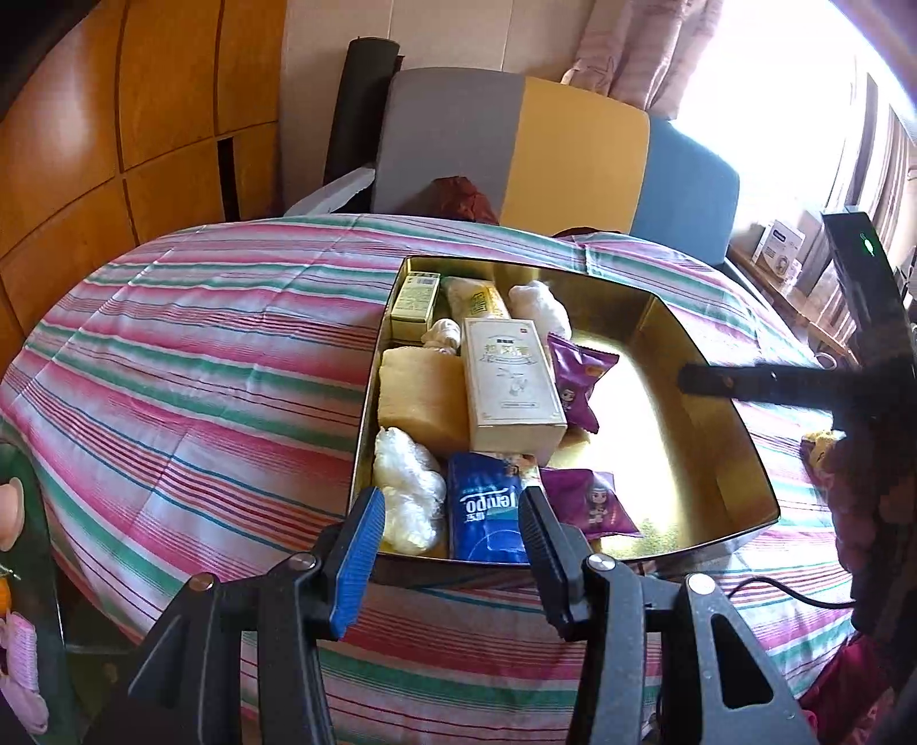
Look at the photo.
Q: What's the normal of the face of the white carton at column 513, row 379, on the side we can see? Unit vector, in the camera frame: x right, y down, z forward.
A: [0.07, -0.71, -0.70]
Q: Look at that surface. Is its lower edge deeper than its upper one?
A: No
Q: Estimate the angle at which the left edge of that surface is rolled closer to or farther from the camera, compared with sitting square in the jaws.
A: Closer to the camera by 2 deg
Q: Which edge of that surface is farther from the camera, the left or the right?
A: The right edge
